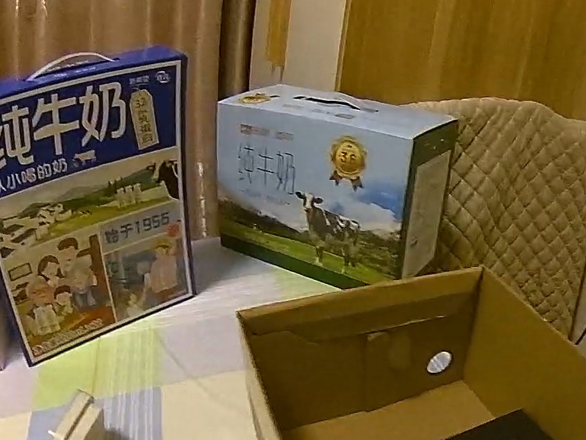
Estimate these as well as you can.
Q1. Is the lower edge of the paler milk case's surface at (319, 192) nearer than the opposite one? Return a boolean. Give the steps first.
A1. Normal (right, down, forward): [-0.60, 0.32, -0.74]
Result: false

